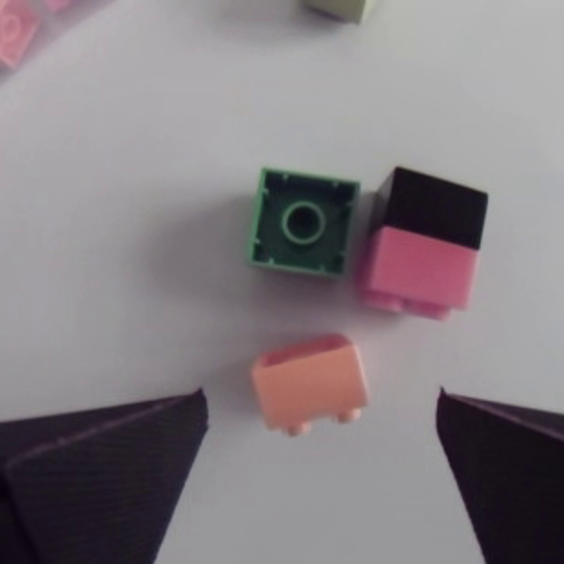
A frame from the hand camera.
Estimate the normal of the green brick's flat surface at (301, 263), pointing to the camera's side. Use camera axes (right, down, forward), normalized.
x=-0.14, y=-0.01, z=-0.99
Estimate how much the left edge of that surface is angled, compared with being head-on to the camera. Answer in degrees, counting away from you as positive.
5
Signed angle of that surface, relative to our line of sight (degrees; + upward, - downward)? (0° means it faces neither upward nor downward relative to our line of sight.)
3
